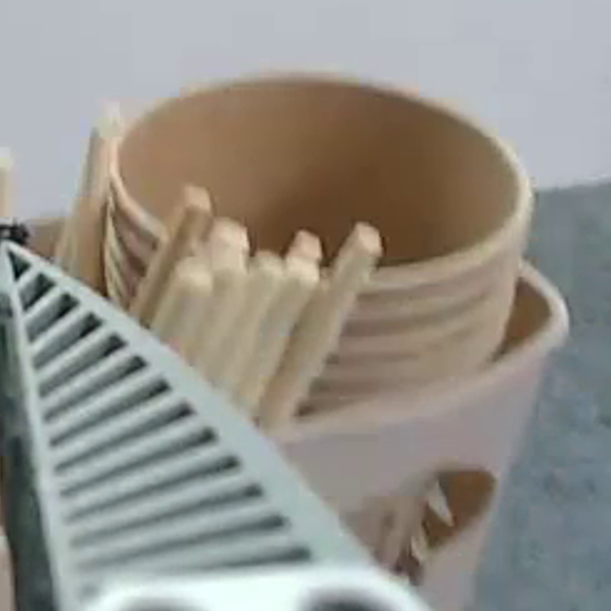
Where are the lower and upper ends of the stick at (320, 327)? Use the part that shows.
(268, 425) and (373, 229)
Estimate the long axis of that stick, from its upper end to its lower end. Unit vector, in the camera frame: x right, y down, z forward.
(-0.42, 0.81, 0.41)
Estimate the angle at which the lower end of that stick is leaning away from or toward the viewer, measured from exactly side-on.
25 deg away from the viewer
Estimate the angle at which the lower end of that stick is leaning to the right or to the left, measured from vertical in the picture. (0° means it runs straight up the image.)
28 deg to the left
